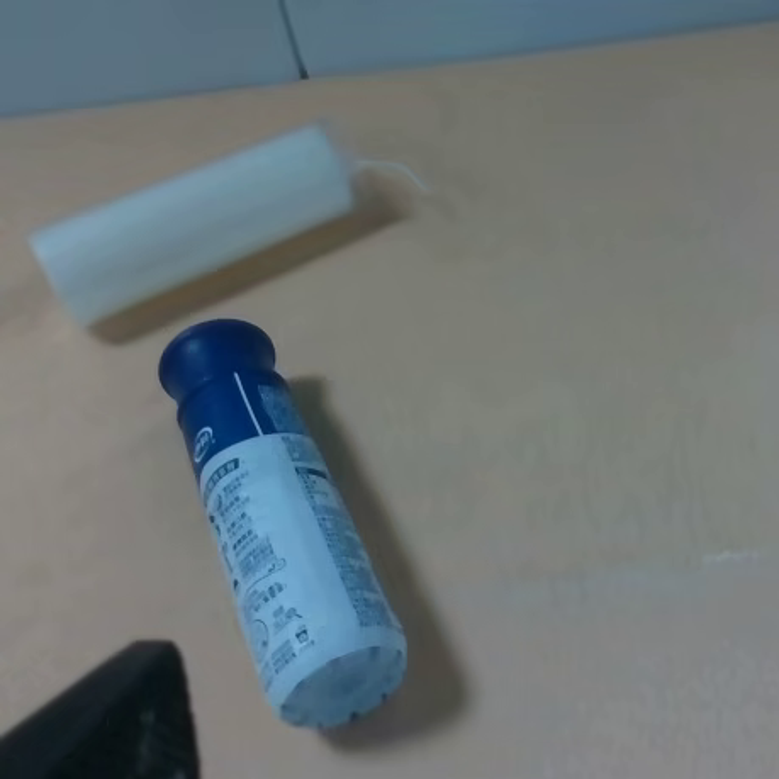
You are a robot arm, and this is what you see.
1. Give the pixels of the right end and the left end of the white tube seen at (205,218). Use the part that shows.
(349,159) and (50,282)
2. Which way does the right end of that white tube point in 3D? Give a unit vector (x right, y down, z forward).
x=0.89, y=-0.44, z=0.13
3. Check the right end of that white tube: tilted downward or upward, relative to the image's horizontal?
Up
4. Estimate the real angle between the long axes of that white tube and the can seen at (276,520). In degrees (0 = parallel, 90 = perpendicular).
85 degrees
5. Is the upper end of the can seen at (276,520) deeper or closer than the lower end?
Deeper
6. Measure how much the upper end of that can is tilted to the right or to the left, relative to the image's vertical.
21 degrees left
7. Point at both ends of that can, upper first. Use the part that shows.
(201,323) and (350,719)
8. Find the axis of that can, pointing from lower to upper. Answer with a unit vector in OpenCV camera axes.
x=-0.34, y=-0.67, z=0.66
